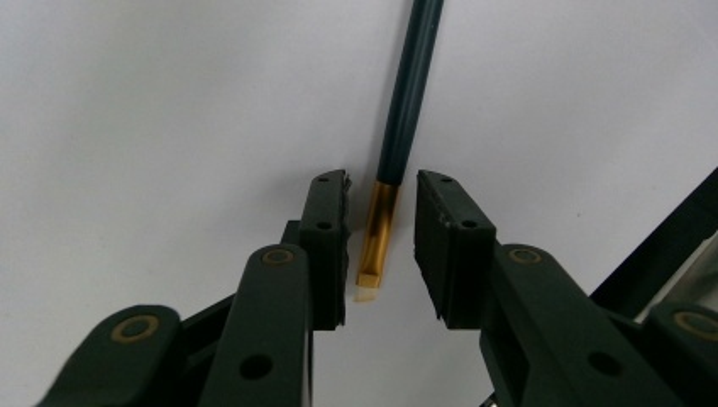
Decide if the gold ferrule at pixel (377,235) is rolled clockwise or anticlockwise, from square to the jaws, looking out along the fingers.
clockwise
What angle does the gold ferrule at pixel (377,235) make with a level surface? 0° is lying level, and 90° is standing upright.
2 degrees
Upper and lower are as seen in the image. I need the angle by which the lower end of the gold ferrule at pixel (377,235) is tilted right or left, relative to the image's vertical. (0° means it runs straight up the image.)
left by 11 degrees
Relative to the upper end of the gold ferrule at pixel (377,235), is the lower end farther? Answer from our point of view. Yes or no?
yes
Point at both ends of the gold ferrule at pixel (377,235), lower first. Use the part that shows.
(367,287) and (387,183)
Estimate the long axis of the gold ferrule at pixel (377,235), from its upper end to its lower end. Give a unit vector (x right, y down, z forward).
[-0.16, 0.93, 0.32]
